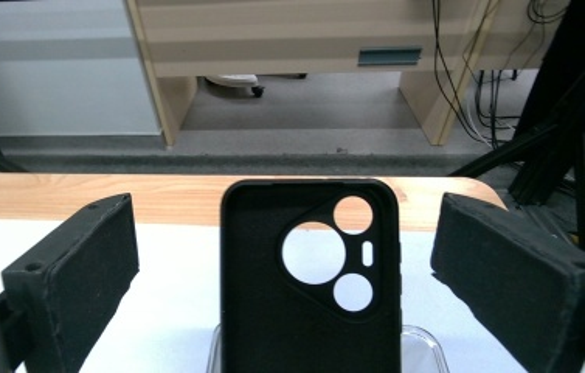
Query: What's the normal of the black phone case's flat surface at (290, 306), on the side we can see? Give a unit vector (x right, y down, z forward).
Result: x=0.07, y=-0.06, z=-1.00
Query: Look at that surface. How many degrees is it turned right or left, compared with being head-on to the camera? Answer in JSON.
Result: {"direction": "right", "degrees": 3}
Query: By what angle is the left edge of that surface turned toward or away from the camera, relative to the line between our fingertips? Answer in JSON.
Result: {"direction": "away", "degrees": 3}
